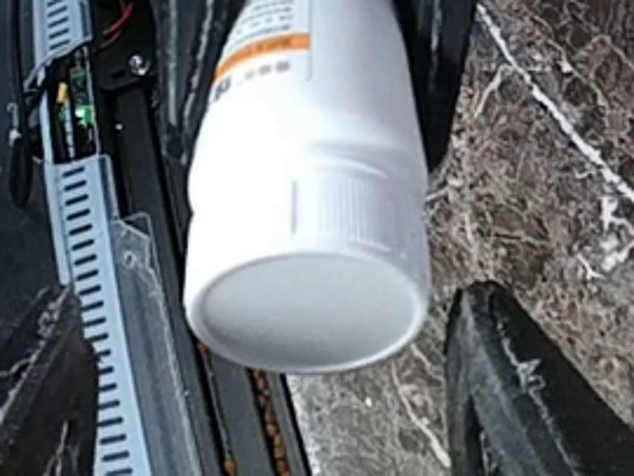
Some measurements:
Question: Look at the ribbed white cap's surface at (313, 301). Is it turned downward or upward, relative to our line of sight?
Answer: Down.

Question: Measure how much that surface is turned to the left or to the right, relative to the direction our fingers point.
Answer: 0°.

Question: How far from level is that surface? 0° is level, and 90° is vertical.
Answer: 66°.

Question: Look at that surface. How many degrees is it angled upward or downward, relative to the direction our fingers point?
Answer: 0°.

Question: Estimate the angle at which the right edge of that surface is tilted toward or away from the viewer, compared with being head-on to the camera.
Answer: 4° away.

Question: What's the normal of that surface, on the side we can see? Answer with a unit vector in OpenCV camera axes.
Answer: (0.05, 0.75, -0.66)

